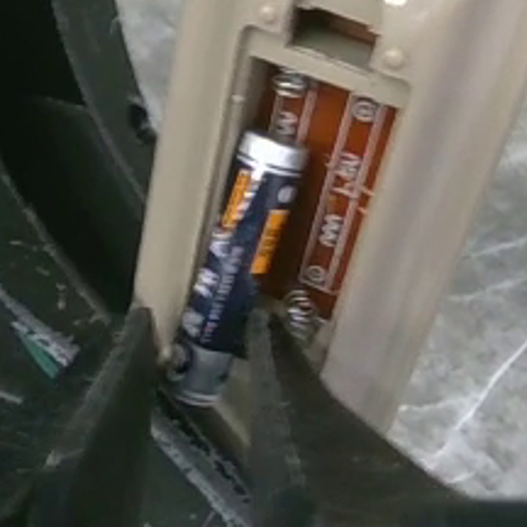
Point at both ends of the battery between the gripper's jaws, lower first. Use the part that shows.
x=184, y=402 and x=281, y=140
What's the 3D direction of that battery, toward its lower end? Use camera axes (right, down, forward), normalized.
(-0.32, 0.83, 0.46)
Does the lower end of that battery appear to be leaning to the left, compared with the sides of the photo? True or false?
True.
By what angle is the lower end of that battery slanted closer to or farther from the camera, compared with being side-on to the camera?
29° farther.
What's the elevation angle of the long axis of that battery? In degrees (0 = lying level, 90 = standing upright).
11°.
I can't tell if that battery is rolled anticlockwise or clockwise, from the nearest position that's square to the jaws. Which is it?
Clockwise.
